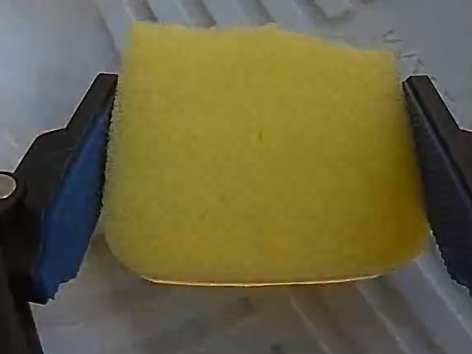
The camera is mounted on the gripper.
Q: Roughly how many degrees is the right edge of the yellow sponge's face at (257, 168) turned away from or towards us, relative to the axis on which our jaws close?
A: 1 deg towards
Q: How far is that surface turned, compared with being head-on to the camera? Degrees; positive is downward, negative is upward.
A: -16
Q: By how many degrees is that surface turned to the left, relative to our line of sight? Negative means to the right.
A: 0
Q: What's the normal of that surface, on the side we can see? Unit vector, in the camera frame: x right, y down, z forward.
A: x=-0.04, y=-0.26, z=-0.96
